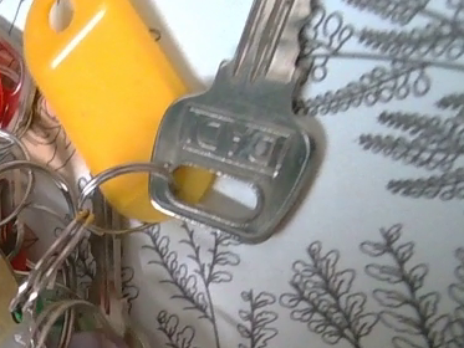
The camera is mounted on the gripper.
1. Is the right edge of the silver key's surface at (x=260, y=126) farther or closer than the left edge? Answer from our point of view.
Closer.
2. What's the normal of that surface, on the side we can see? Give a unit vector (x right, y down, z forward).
[-0.37, 0.00, -0.93]
